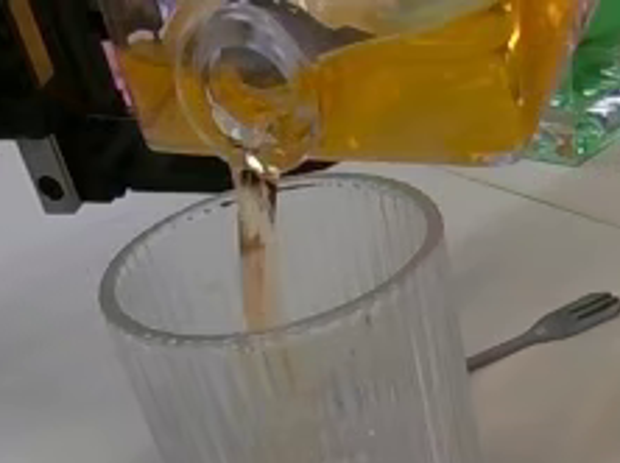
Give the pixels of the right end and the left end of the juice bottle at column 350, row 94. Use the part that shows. column 579, row 96 and column 115, row 94
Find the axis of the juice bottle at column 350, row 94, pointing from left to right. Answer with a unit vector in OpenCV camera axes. x=1.00, y=-0.02, z=-0.07
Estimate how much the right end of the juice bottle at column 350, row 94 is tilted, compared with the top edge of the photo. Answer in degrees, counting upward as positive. 0
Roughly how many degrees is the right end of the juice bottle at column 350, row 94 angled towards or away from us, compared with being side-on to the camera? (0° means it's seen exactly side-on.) Towards by 2°.
